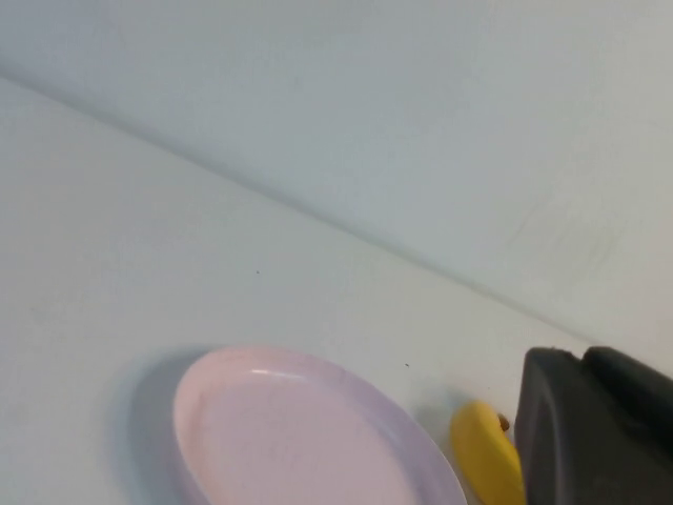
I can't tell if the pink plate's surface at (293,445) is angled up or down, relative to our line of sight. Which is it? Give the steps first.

Normal (right, down, forward): x=0.45, y=-0.82, z=-0.34
Result: Up

